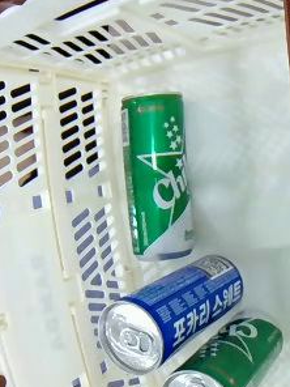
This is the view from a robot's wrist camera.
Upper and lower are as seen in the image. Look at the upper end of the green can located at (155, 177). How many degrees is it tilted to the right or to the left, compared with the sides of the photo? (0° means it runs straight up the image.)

Left by 6°.

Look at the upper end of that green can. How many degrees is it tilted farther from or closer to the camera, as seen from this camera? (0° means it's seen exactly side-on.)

Farther by 2°.

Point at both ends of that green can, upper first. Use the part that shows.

(149, 94) and (165, 259)

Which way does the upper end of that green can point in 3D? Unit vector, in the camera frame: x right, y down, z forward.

x=-0.12, y=-0.99, z=0.01

